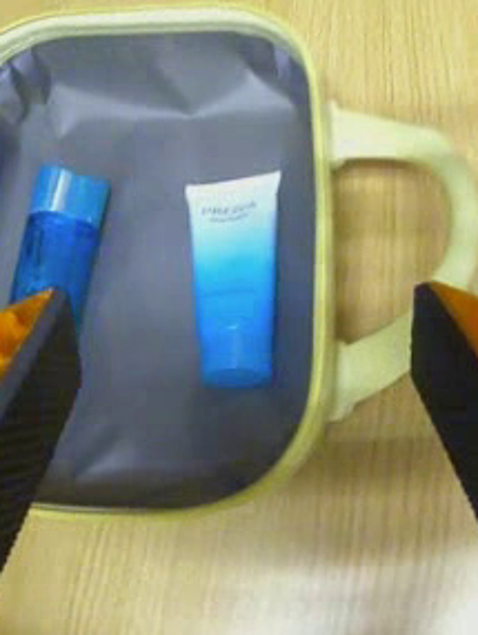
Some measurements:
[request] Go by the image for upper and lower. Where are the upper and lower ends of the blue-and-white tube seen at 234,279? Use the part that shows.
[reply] 235,169 and 234,387
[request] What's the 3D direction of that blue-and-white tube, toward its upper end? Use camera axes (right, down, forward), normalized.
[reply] (0.00, -0.92, 0.39)
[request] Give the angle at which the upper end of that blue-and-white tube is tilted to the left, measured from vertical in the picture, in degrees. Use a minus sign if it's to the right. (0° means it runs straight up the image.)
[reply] 0
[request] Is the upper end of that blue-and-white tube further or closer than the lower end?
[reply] Further
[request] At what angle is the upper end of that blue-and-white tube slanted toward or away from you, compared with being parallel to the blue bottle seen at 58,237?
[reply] 7° away
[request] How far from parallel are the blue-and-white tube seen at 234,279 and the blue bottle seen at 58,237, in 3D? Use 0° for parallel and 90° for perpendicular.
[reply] 9°
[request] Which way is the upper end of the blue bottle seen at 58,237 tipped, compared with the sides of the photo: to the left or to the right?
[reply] Right
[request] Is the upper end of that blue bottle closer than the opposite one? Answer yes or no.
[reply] No
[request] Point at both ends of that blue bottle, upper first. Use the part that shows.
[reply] 77,167 and 40,306
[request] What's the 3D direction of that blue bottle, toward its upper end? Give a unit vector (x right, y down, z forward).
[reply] (0.09, -0.96, 0.27)
